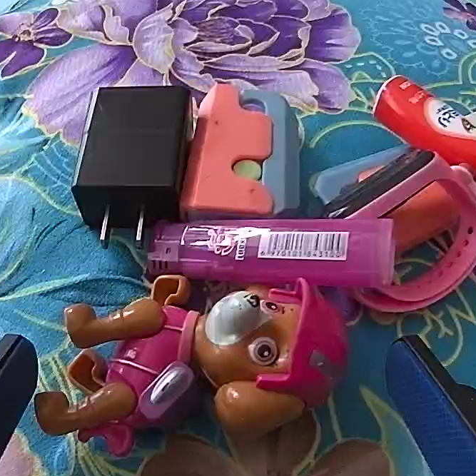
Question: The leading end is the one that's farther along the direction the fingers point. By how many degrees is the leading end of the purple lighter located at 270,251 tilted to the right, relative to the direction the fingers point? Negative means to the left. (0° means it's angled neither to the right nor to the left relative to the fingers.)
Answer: -61

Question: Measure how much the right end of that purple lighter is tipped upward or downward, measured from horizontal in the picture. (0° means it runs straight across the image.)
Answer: 1° downward

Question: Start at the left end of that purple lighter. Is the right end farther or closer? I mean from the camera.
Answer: closer

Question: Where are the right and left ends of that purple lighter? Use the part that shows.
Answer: 393,253 and 147,248

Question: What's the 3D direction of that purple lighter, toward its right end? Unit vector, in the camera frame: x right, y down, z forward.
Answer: (0.90, 0.01, -0.44)

